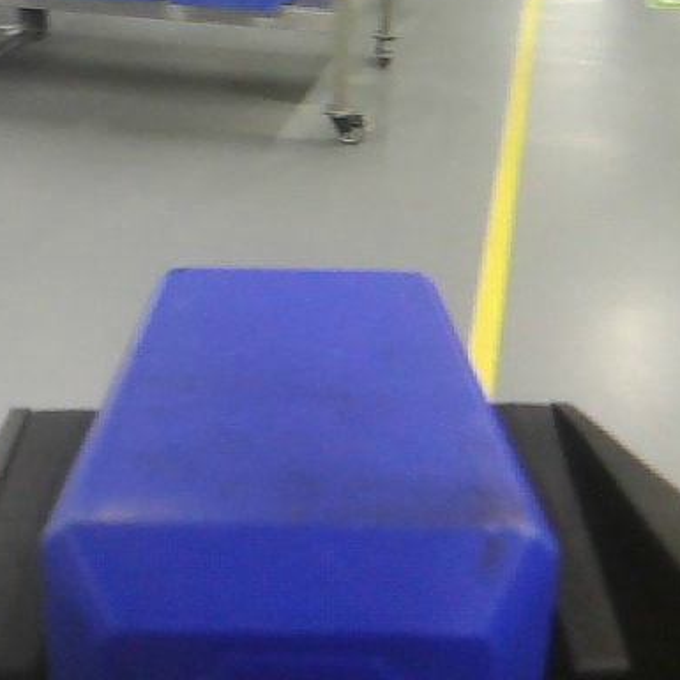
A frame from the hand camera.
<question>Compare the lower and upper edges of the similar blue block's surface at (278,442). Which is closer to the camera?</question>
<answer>The lower edge.</answer>
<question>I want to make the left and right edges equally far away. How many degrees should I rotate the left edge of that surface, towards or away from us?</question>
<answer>0 degrees.</answer>
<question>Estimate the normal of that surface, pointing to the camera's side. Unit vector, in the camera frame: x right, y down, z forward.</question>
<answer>[0.03, -0.88, -0.48]</answer>
